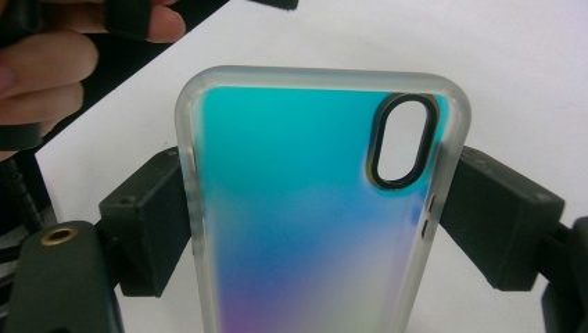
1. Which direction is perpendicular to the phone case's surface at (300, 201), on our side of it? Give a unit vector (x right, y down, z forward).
x=0.00, y=0.42, z=-0.91
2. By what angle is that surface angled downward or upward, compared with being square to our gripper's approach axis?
7 degrees downward.
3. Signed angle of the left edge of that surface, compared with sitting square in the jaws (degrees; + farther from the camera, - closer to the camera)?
0
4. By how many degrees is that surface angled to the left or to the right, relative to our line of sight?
1 degree to the right.
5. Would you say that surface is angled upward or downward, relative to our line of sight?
Downward.
